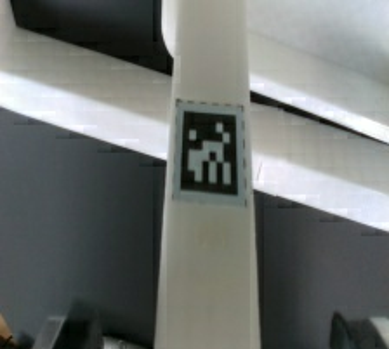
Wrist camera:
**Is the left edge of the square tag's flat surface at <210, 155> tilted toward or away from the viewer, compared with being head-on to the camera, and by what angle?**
6 deg toward the viewer

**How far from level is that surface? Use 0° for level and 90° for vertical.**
77 deg

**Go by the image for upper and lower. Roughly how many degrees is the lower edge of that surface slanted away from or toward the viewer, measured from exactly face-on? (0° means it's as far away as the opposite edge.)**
33 deg toward the viewer

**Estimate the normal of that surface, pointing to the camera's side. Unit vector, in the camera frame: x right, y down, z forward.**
x=0.04, y=-0.50, z=-0.86

